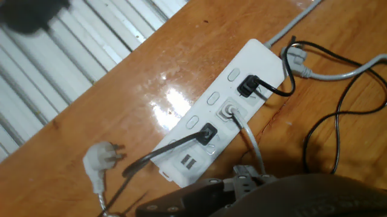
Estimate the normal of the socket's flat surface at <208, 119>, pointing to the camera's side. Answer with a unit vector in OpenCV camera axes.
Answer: [0.01, -0.07, -1.00]
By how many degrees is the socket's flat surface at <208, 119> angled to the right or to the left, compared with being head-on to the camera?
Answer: 4 degrees right
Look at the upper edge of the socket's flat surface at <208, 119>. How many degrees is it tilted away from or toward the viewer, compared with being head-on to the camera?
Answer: 2 degrees away
